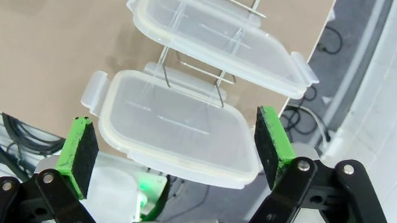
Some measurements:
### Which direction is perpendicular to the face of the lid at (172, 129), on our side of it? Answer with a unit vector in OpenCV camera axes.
[0.42, -0.74, -0.53]

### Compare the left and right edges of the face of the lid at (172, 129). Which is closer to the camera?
left

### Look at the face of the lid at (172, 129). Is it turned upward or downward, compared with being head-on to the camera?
up

